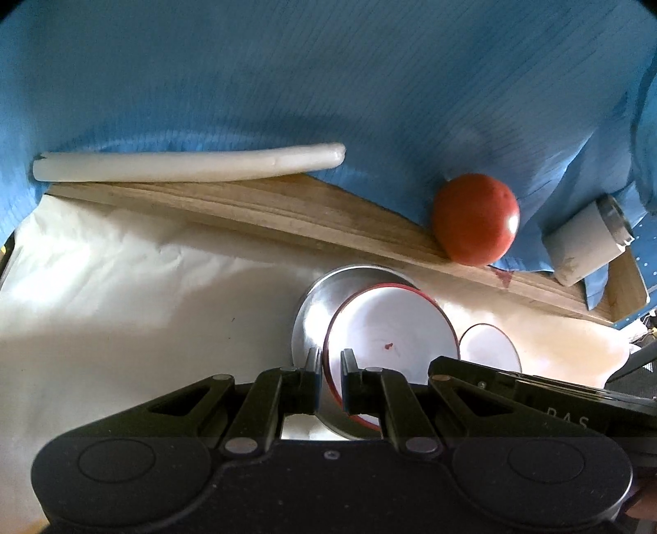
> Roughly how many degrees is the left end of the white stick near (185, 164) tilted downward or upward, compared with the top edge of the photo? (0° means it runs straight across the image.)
Down by 1°
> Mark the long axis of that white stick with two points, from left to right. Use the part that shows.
(32, 179) and (343, 171)
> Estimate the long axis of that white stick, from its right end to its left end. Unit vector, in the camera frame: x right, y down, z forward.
x=-0.94, y=0.02, z=-0.35
